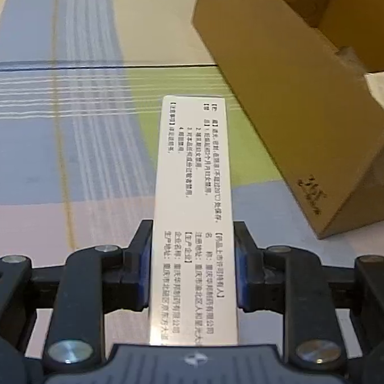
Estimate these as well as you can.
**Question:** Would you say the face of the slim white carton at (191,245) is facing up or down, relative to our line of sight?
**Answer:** up

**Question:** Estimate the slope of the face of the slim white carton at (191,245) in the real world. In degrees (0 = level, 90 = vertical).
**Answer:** 15°

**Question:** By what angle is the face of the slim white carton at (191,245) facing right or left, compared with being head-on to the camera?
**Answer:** 0°

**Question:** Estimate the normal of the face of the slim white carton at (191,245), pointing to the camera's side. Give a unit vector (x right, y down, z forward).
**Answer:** (0.00, -0.51, -0.86)

